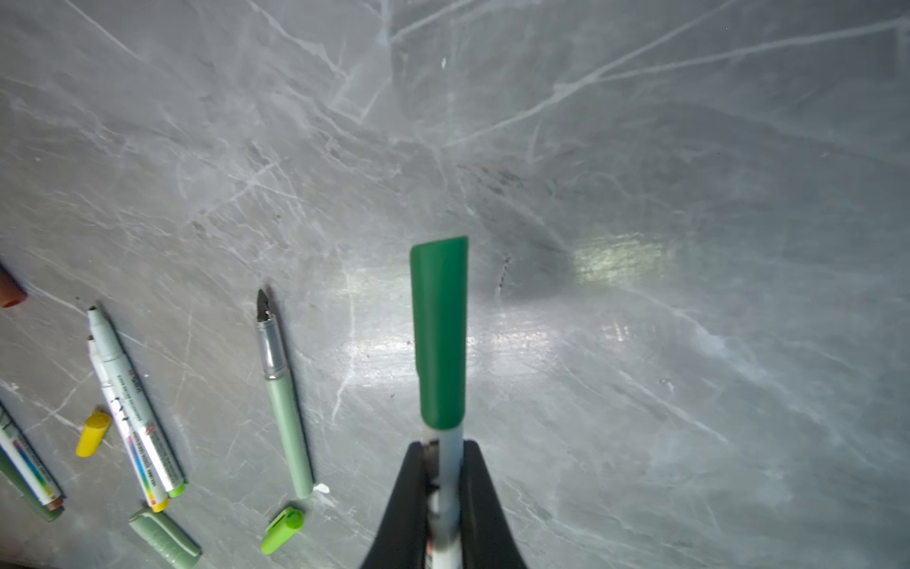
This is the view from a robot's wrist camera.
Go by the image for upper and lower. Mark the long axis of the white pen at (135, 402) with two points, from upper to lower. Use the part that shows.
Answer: (89, 307) and (180, 494)
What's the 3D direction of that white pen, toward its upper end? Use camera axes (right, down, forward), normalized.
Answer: x=-0.15, y=-0.94, z=-0.31
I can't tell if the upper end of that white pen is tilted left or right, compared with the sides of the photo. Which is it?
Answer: Left.
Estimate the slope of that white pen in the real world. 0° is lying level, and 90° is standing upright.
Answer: 0°.
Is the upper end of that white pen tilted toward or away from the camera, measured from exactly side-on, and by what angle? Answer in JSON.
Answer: {"direction": "toward", "degrees": 20}
